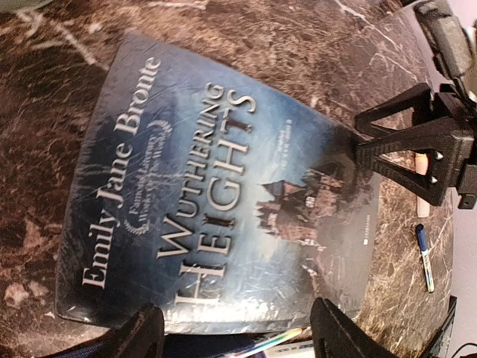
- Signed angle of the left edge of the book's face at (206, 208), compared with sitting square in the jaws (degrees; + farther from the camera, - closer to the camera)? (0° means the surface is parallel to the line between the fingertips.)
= -27
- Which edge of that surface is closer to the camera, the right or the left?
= The left edge
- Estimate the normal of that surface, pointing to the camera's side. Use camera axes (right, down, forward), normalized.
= [0.47, -0.08, -0.88]
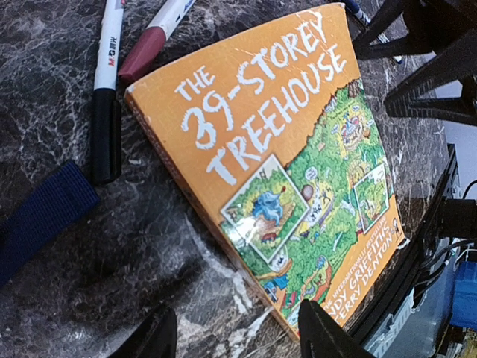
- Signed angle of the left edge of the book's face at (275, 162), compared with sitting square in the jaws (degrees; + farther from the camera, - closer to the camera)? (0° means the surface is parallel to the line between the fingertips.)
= -28
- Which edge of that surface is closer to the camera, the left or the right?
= The left edge
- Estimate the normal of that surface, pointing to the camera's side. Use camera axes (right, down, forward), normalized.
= [0.48, 0.03, -0.88]
